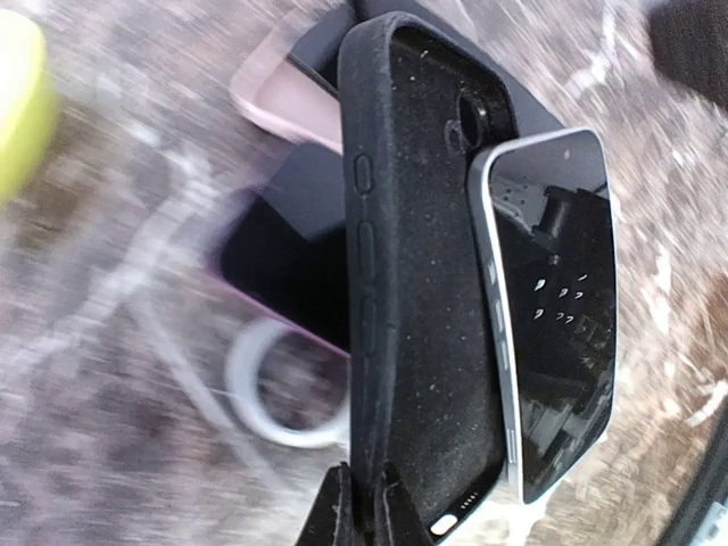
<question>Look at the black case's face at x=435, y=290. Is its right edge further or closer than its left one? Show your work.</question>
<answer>Normal (right, down, forward): x=0.61, y=0.09, z=-0.78
Result: Further.</answer>
